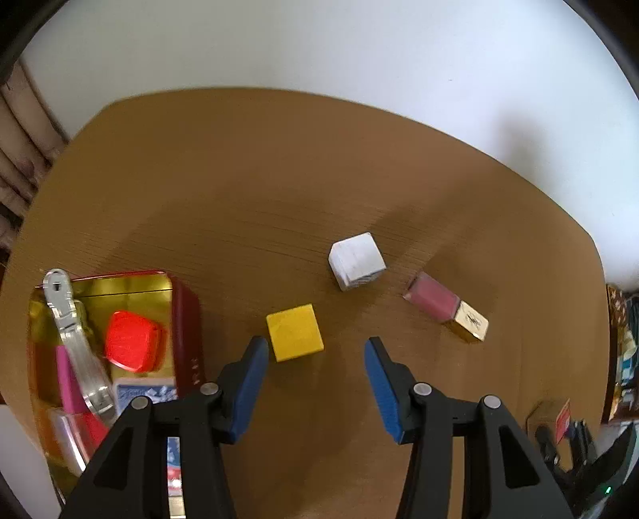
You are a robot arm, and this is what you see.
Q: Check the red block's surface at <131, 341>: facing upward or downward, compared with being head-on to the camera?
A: up
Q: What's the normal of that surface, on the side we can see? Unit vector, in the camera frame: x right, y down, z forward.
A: x=0.21, y=-0.46, z=-0.86
